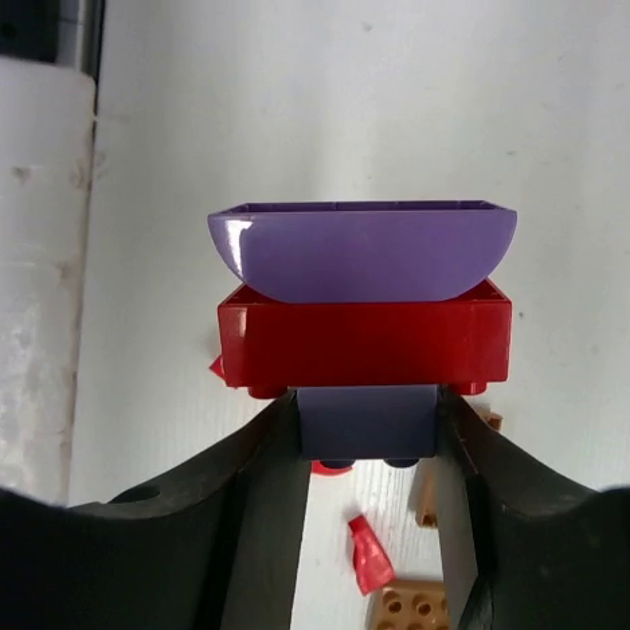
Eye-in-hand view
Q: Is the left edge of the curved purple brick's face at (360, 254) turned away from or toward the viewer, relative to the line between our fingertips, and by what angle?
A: toward by 2 degrees
